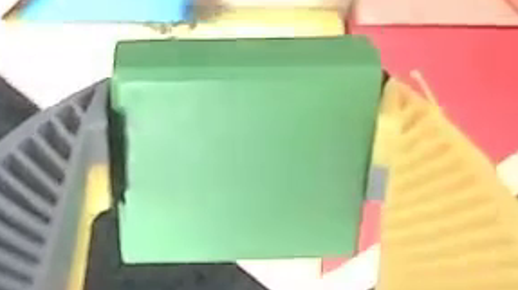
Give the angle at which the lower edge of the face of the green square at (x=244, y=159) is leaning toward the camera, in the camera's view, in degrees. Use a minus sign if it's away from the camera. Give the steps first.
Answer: Normal (right, down, forward): x=0.08, y=0.62, z=-0.78
Result: -39
